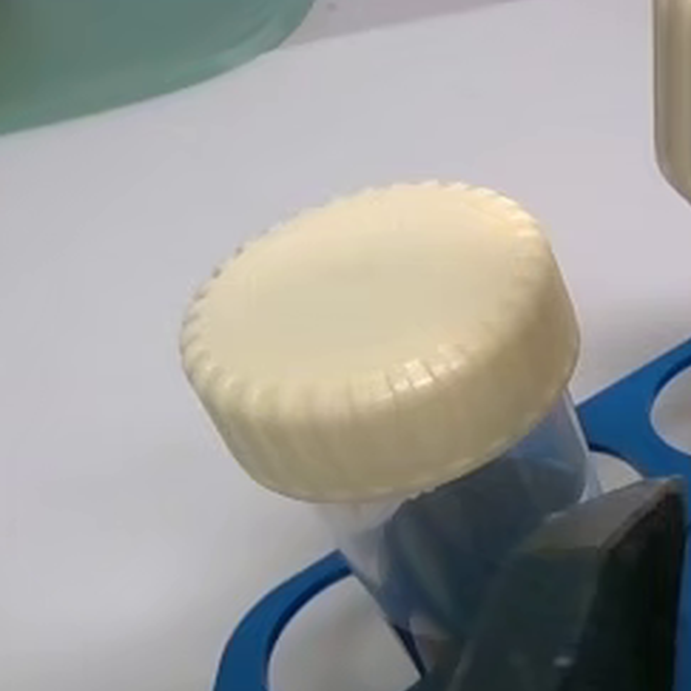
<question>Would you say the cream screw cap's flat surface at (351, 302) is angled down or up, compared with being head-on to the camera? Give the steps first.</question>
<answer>Normal (right, down, forward): (-0.31, -0.73, -0.60)
Result: Up</answer>
